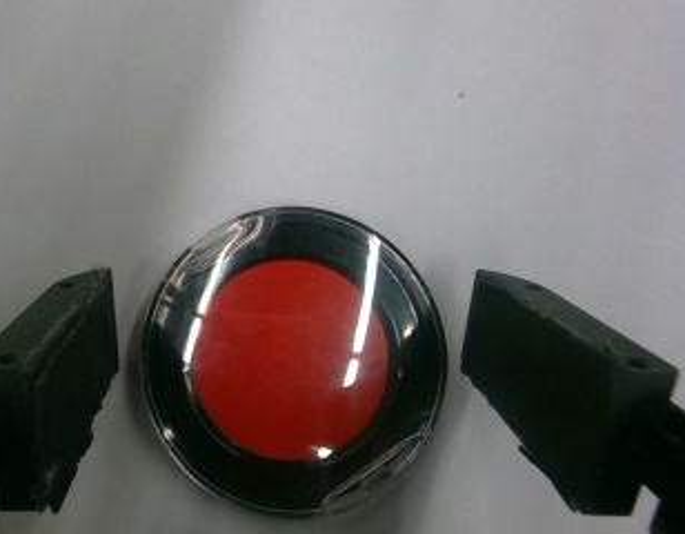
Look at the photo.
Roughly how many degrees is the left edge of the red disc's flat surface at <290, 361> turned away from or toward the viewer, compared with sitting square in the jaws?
0°.

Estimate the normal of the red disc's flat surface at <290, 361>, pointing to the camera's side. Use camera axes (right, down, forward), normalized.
(0.19, -0.14, -0.97)

